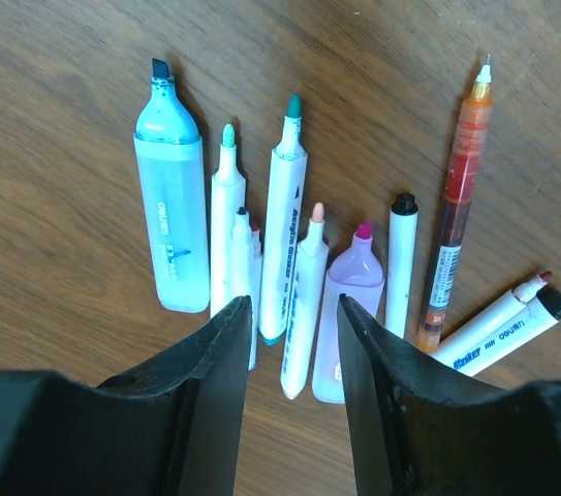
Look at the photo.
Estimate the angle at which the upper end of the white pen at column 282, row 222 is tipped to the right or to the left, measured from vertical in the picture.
6° right
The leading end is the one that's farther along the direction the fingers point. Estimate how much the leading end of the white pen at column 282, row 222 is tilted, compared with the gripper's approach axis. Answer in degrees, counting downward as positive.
-73
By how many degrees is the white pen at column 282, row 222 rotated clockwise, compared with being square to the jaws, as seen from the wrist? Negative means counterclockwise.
6
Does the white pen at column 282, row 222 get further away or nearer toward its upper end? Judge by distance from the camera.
Nearer
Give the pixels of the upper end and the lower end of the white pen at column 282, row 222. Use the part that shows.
column 295, row 94 and column 270, row 344
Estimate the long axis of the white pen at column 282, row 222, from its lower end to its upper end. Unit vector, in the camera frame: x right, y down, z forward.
[0.08, -0.84, -0.54]
